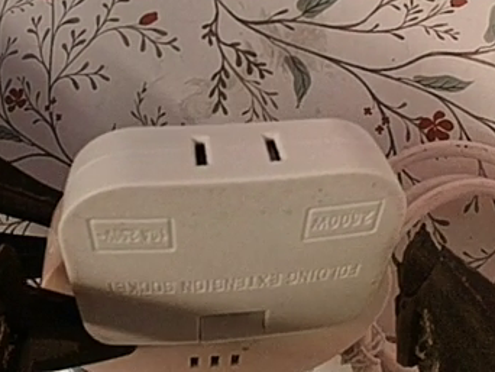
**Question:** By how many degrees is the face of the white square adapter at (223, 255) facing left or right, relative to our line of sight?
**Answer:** right by 7°

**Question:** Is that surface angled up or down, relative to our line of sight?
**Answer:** down

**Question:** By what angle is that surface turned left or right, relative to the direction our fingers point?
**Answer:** right by 3°

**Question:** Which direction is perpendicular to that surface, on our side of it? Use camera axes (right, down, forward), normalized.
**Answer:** [0.13, 0.65, -0.75]

